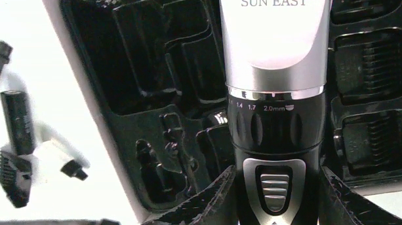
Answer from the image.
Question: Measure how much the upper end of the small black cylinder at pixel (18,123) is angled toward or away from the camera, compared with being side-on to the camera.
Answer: Toward by 18°

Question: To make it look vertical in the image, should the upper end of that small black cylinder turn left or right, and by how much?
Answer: Turn it right by 12°

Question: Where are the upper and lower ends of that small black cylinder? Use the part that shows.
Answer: (11,90) and (25,154)

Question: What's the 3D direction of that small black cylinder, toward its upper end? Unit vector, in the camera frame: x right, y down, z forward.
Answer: [0.04, -0.96, -0.28]

